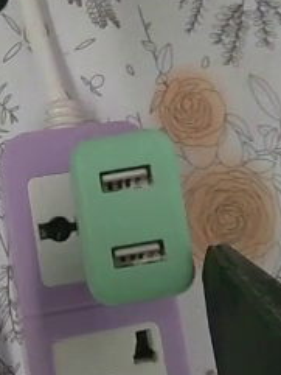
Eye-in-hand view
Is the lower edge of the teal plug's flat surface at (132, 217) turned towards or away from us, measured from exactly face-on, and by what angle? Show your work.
Normal (right, down, forward): (0.11, -0.07, -0.99)
Result: Towards by 1 degree
